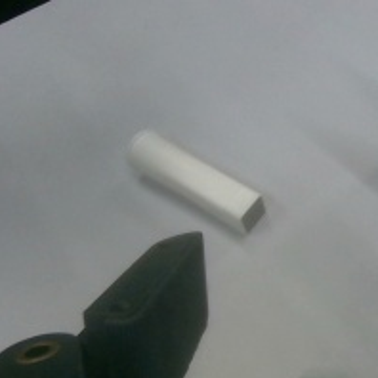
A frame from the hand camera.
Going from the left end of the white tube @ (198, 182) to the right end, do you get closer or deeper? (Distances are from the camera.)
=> Closer.
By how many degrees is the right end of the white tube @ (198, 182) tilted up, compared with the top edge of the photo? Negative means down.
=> -30
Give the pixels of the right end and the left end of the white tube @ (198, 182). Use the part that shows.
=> (260, 218) and (130, 143)
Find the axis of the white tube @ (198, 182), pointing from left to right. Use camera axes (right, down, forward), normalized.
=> [0.70, 0.42, -0.58]
